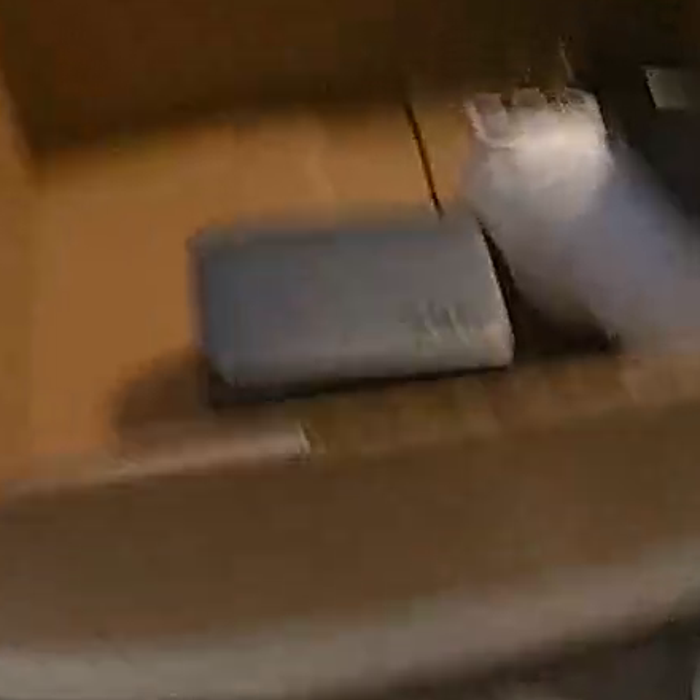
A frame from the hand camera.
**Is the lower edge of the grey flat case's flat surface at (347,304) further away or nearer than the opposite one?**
Nearer.

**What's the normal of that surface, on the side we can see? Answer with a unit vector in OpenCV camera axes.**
[0.04, -0.55, -0.83]

